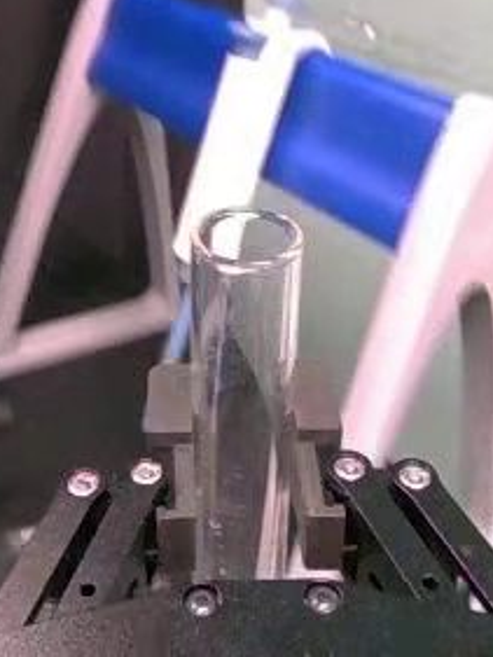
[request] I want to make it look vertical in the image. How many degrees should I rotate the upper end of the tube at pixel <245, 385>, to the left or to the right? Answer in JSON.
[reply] {"turn": "left", "degrees": 1}
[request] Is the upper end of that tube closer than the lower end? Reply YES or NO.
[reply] YES
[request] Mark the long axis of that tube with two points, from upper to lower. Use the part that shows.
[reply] <249, 209> and <240, 581>
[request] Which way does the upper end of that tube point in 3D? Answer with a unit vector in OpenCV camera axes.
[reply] x=0.03, y=-0.89, z=-0.46
